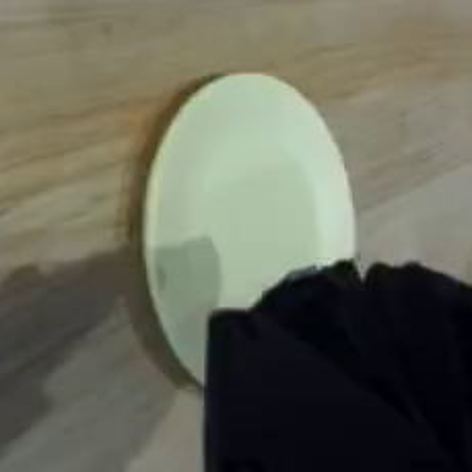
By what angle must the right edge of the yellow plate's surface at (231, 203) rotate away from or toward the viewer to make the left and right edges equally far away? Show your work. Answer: Normal (right, down, forward): (0.76, 0.02, -0.64)
Result: turn it toward the viewer by 50 deg
